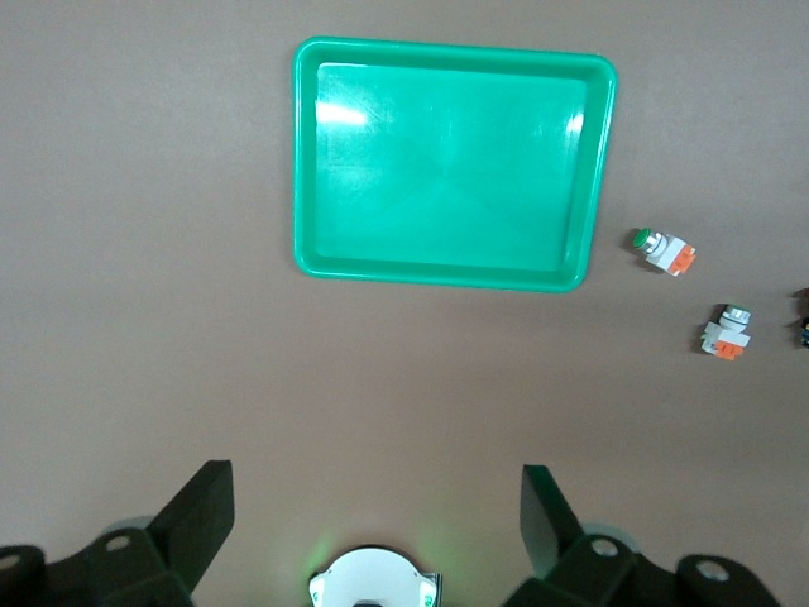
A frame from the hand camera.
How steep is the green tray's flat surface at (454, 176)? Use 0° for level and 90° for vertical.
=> 0 deg.
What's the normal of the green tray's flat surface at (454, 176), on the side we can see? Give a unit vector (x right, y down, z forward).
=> [-0.02, 0.29, -0.96]
